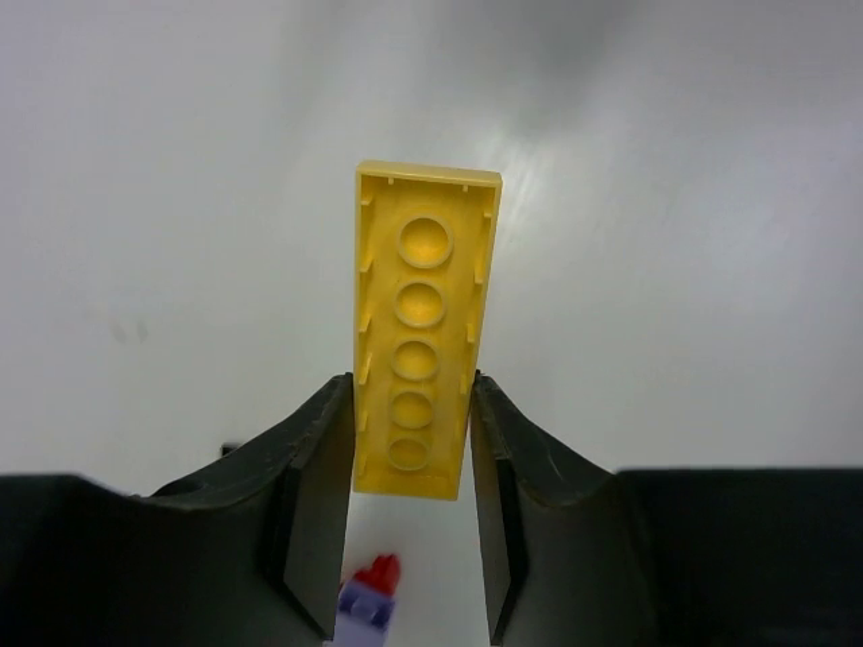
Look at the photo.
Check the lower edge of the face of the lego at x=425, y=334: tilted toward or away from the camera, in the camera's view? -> away
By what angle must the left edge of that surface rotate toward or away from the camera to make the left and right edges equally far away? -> turn it 1° toward the camera
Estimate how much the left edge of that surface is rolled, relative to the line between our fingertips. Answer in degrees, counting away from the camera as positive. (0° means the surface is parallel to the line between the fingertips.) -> 0
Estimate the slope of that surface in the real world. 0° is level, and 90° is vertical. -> 20°
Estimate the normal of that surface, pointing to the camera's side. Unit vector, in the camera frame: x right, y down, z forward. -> [0.00, 0.38, -0.92]
